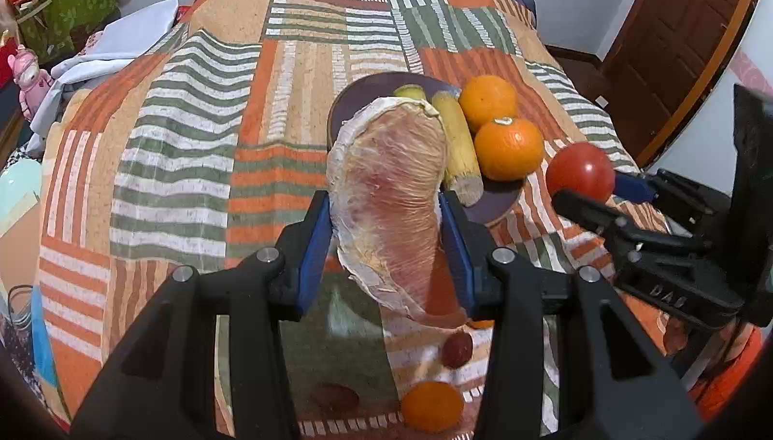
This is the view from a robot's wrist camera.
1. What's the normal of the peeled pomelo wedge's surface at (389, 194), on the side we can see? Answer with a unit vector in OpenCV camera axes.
(-0.09, 0.45, -0.89)
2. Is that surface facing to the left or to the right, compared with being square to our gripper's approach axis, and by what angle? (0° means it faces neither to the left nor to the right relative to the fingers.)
left by 6°
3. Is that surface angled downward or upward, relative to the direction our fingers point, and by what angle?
up by 7°
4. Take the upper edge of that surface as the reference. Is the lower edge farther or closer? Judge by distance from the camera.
farther
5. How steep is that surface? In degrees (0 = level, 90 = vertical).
51°
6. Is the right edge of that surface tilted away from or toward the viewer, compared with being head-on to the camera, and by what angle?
toward by 5°
